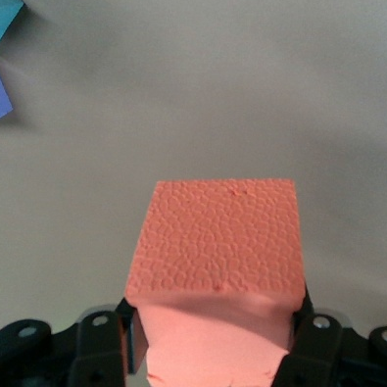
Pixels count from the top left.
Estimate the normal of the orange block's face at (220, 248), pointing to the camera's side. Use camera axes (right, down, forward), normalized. (-0.10, -0.76, -0.64)
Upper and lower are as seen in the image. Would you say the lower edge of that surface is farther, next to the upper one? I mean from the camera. no
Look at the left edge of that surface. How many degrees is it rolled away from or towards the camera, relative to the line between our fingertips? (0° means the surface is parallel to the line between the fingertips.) 0 degrees
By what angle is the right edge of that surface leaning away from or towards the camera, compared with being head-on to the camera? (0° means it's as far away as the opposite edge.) towards by 5 degrees
